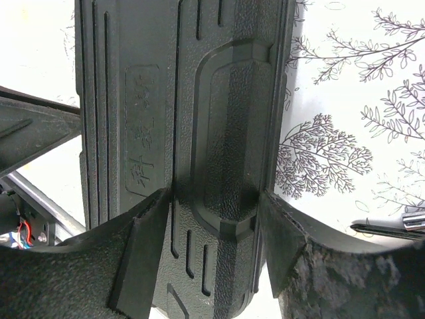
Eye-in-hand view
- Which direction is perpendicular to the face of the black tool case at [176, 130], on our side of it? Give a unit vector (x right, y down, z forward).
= (-0.52, 0.14, -0.84)
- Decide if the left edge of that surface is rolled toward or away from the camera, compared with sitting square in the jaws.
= Away from the camera
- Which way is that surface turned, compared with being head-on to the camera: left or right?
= Left
